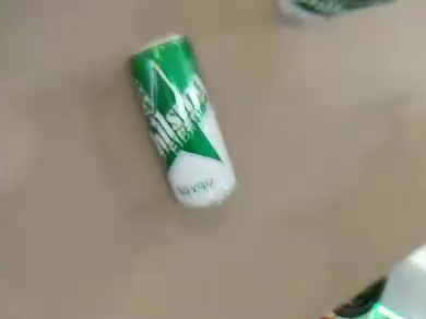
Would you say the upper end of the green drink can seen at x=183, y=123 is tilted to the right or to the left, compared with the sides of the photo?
Left.
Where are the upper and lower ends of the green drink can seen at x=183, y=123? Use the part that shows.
x=157, y=39 and x=211, y=205
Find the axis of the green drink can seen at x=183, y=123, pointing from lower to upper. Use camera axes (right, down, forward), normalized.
x=-0.31, y=-0.93, z=-0.19
